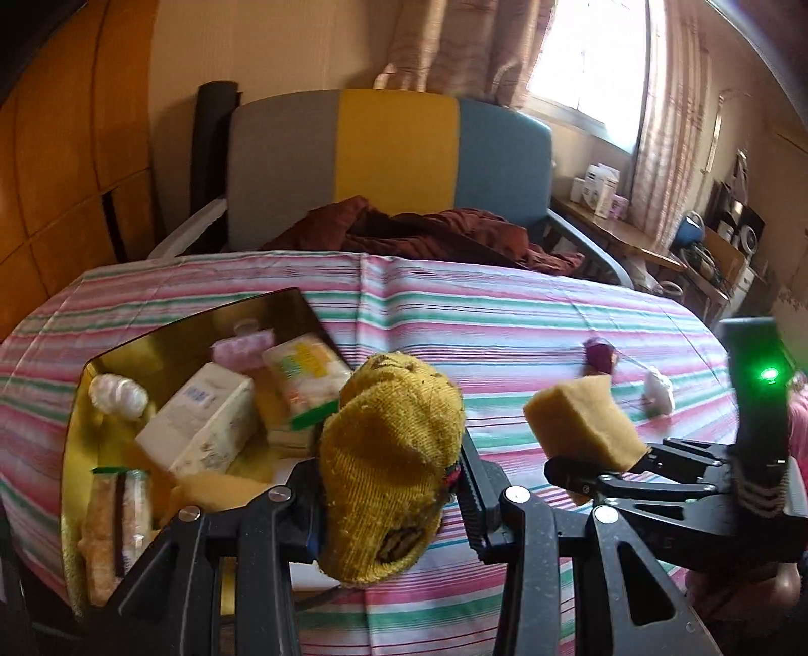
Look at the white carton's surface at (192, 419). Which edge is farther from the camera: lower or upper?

the upper edge

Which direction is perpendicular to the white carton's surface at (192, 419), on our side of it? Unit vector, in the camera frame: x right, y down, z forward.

x=0.09, y=-0.81, z=-0.59

